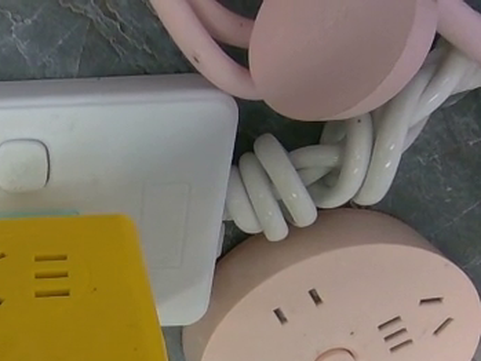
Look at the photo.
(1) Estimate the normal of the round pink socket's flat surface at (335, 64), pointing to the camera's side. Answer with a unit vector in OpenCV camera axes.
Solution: (-0.49, 0.09, -0.87)
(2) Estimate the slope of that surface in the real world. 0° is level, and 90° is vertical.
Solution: 49 degrees
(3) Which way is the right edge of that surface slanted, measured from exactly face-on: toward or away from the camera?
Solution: toward
